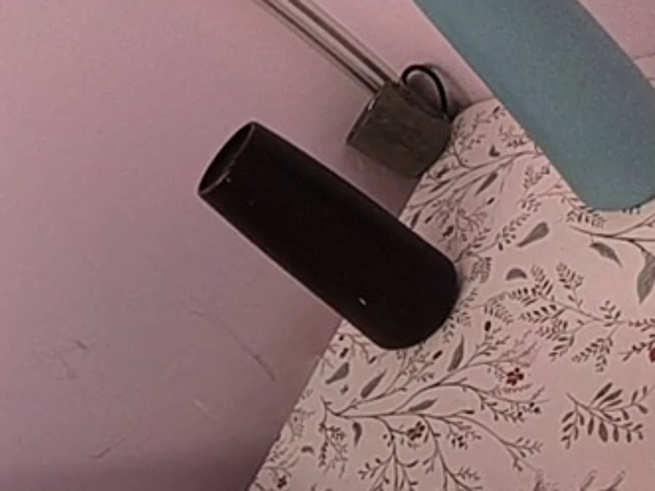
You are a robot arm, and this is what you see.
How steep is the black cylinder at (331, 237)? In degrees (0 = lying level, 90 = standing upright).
88°.

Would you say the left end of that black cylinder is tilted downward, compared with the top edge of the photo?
Nope.

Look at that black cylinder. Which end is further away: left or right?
Right.

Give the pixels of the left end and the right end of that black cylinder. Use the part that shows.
(219, 151) and (439, 327)

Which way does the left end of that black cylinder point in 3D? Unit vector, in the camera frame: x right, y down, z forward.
[-0.73, -0.59, -0.33]

